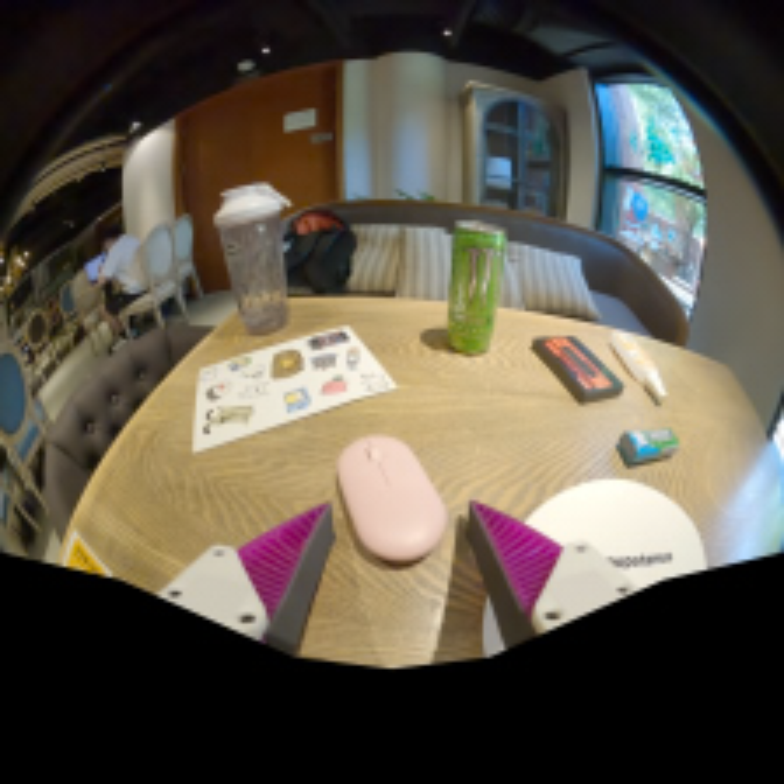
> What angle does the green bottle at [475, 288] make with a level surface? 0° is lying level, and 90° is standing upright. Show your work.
Ends: upper [481, 224]; lower [466, 352]
Axis, lower to upper (right, down, forward): [0.00, -0.79, -0.62]
Up: [-0.02, -0.77, -0.64]
Result: 88°
